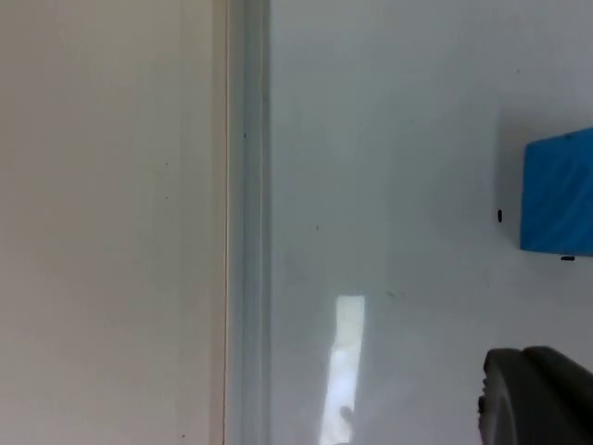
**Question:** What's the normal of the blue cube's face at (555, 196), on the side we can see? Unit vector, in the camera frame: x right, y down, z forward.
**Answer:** [-0.97, -0.09, -0.22]

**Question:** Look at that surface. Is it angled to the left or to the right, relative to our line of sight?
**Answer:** left

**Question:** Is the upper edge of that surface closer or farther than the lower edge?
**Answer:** farther

